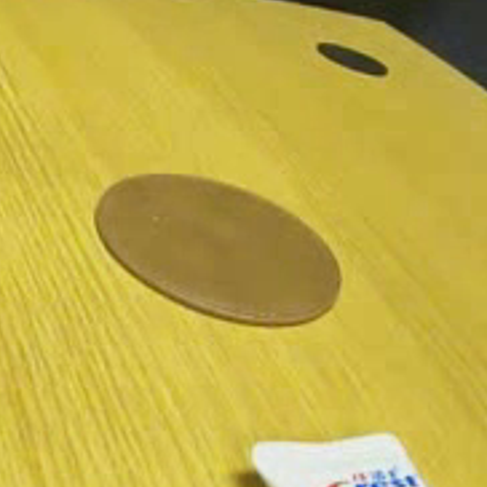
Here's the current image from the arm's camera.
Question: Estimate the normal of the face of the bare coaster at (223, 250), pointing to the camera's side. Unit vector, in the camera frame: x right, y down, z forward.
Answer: (0.35, -0.80, -0.49)

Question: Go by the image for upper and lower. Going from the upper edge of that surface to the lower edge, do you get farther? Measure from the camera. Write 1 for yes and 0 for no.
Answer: 0

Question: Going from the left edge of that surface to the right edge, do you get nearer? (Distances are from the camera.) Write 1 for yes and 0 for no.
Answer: 0

